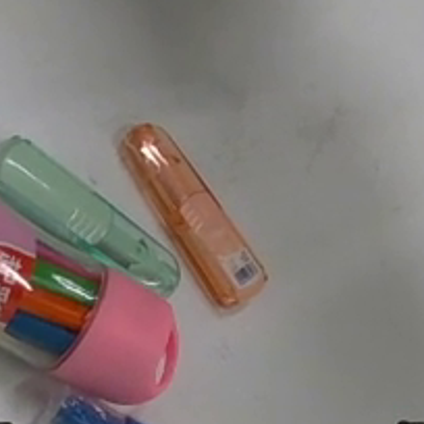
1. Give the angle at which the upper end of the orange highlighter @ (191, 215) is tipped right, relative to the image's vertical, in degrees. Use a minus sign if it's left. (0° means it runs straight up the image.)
-32
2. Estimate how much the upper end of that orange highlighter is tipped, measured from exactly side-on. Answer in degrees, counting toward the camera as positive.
-6
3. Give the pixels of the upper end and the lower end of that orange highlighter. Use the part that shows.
(134, 126) and (245, 302)
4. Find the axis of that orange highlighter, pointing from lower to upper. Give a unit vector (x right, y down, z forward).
x=-0.53, y=-0.84, z=0.09
